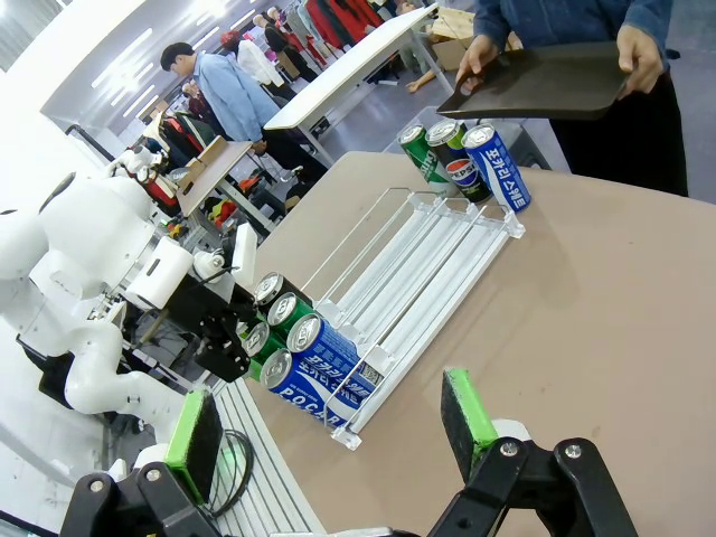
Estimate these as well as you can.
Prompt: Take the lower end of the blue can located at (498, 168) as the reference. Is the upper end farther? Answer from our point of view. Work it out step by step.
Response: Ends: upper (473, 127); lower (520, 211)
Axis, lower to upper (right, down, forward): x=-0.59, y=-0.67, z=-0.45
Result: No.

